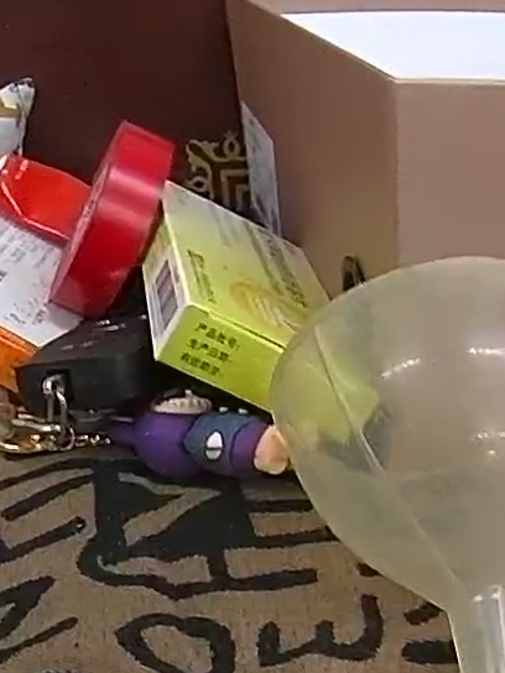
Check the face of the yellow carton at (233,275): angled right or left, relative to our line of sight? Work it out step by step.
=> Normal (right, down, forward): (0.50, -0.81, -0.32)
Result: right
